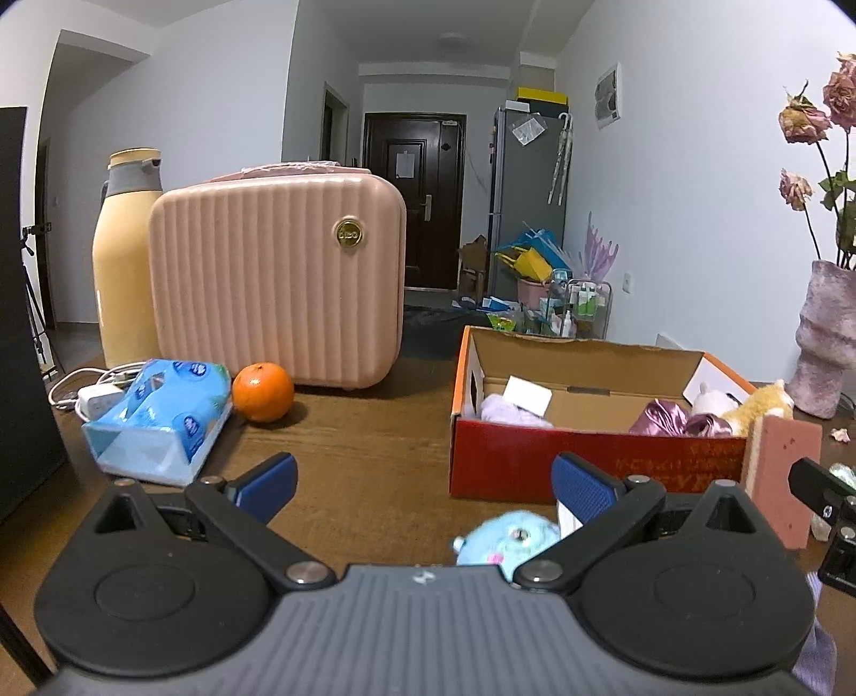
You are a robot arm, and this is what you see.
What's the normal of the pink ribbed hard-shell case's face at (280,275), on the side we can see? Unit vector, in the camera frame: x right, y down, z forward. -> [-0.01, 0.33, -0.94]
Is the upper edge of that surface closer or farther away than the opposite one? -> closer
